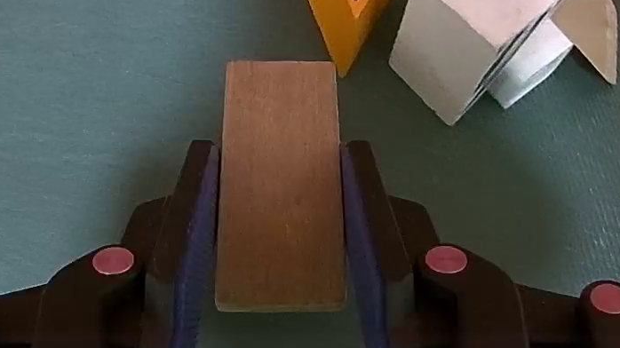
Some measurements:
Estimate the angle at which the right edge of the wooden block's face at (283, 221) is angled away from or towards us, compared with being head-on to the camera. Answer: away by 3 deg
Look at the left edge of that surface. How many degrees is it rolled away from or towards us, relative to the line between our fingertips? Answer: towards by 2 deg
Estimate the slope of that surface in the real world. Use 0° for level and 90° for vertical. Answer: 13 deg
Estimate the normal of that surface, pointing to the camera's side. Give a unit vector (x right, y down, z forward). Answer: x=0.10, y=-0.21, z=-0.97
